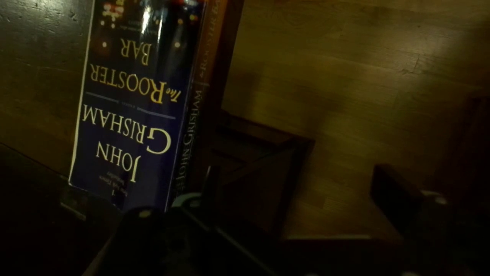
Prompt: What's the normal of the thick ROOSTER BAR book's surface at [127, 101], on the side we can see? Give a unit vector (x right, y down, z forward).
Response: [-0.42, 0.05, -0.91]

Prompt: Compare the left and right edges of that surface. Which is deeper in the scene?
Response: The left edge.

